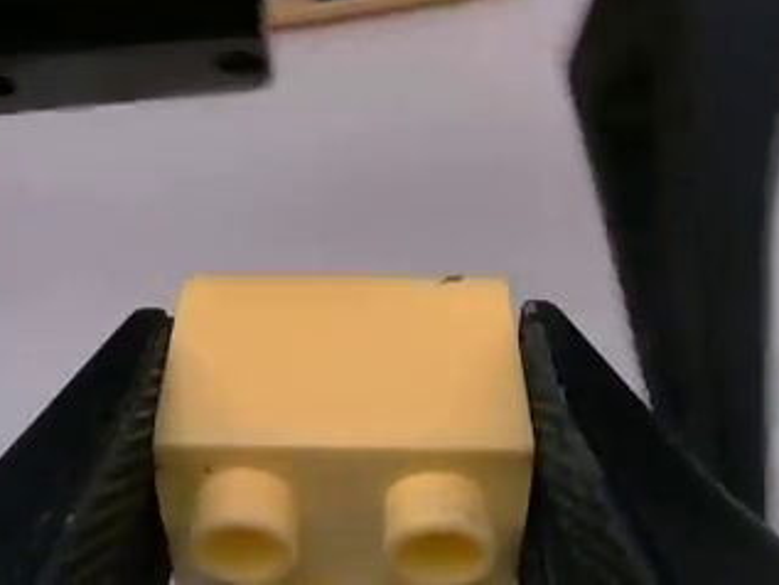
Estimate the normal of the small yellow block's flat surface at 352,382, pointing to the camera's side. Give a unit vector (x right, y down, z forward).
[0.03, -0.63, -0.77]
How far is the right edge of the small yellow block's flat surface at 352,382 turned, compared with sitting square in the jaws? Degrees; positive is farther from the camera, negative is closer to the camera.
0
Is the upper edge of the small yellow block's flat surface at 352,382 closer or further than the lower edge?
further
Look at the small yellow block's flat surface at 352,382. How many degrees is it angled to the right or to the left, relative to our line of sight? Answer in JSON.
{"direction": "none", "degrees": 0}
